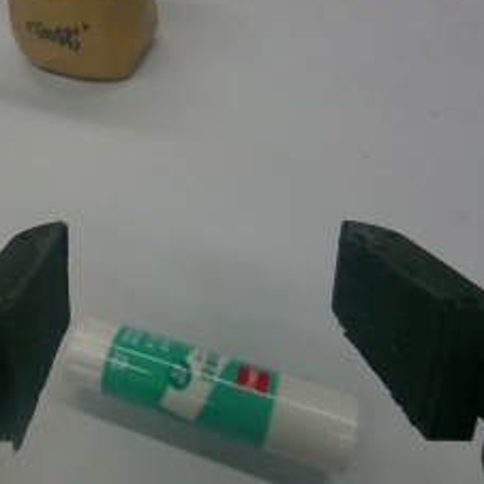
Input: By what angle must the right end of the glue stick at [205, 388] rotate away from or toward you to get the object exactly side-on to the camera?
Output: turn it 2° away from me
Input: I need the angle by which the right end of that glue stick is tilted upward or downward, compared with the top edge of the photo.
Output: 19° downward
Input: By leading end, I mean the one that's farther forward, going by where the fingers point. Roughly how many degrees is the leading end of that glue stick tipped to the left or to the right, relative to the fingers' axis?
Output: 73° to the left
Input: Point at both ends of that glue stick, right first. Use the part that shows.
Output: [355, 441] and [71, 341]
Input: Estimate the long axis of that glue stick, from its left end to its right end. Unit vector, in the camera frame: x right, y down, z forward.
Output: x=0.96, y=0.27, z=-0.04
